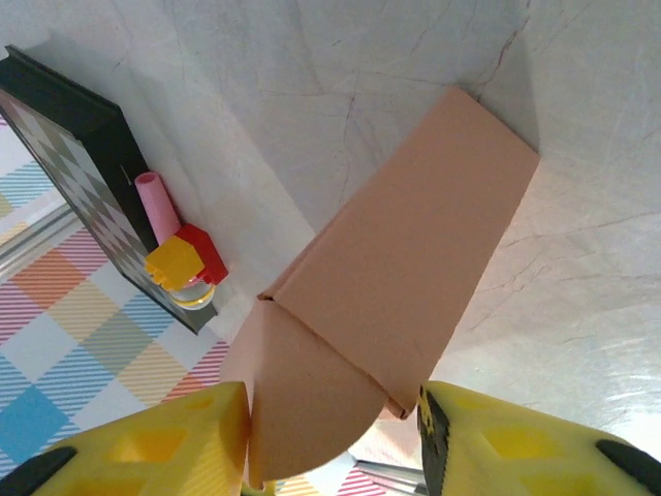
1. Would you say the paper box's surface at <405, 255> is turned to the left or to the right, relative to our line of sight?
To the right
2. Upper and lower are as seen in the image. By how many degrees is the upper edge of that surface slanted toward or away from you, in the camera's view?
Away from me by 24°
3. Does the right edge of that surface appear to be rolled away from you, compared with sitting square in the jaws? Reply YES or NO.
YES
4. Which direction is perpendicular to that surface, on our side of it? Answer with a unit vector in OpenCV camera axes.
[0.30, -0.37, -0.88]
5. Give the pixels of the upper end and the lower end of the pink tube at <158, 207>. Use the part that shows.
<145, 173> and <171, 240>
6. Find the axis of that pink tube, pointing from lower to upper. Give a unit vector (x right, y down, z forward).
[-0.03, -0.73, -0.68]
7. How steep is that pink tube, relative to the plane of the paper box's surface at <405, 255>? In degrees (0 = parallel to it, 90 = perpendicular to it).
60°
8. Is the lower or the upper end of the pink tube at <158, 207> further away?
The lower end
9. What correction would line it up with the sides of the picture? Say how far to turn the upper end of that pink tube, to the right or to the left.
Turn it to the right by 21°
